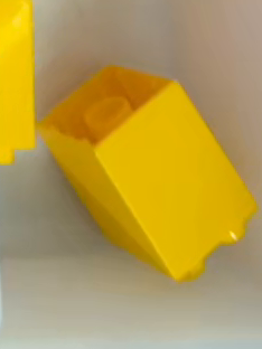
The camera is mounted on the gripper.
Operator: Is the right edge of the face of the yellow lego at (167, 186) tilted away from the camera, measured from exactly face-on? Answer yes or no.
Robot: Yes
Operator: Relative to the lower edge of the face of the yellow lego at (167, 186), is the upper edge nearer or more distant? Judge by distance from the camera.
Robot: Nearer
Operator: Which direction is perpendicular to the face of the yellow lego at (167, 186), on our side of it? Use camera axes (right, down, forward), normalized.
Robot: [0.52, 0.20, -0.83]
